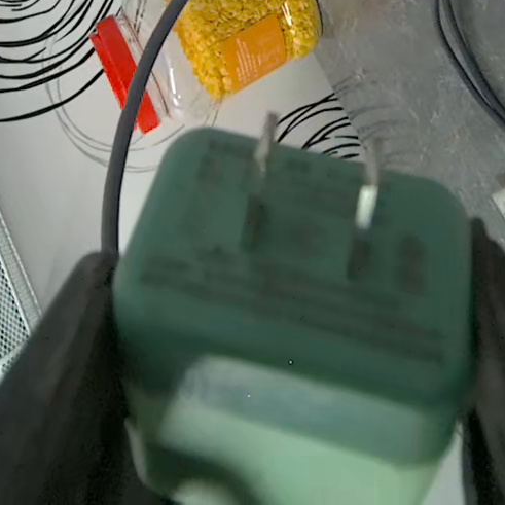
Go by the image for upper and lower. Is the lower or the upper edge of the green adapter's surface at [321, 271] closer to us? Lower
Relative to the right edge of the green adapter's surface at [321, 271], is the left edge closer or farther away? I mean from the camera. Closer
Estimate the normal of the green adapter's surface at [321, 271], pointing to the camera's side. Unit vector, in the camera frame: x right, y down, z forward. [0.08, -0.38, -0.92]
